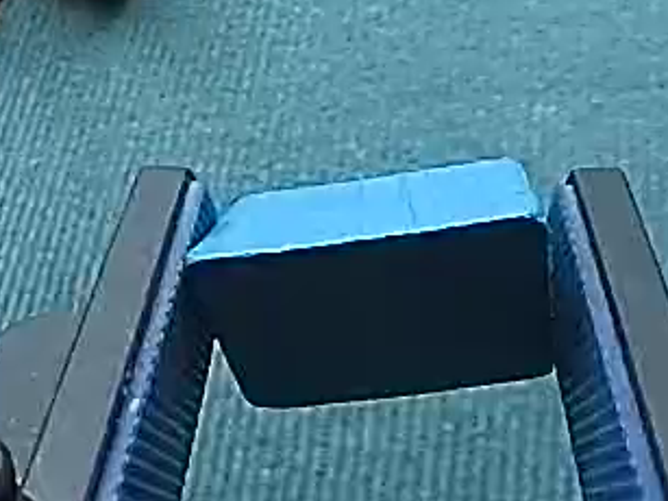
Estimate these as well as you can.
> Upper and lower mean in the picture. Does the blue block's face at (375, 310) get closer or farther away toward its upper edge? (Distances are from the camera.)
closer
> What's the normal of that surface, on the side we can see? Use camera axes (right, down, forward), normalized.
x=-0.04, y=0.73, z=-0.68
